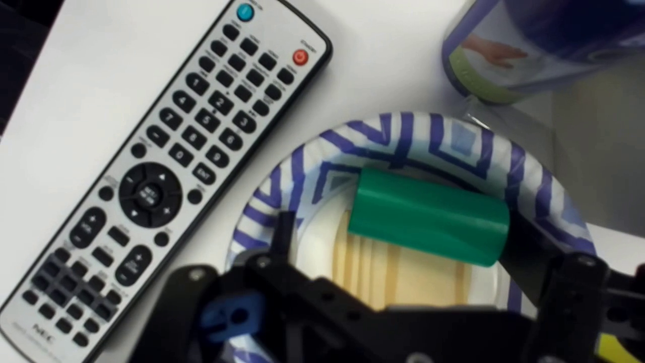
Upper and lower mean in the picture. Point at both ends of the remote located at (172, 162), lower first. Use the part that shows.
(23, 358) and (293, 4)
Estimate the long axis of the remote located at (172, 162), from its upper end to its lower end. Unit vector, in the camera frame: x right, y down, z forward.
x=-0.62, y=0.78, z=0.06
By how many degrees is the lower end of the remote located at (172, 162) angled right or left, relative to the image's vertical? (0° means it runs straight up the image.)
37° left
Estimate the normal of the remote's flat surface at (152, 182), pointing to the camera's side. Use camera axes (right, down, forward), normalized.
x=-0.06, y=0.04, z=-1.00
